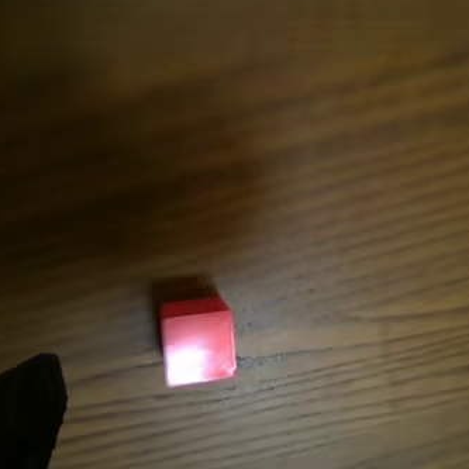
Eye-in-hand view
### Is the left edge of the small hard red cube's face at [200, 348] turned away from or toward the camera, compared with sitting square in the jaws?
toward

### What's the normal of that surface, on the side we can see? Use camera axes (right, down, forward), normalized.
x=0.12, y=0.03, z=-0.99

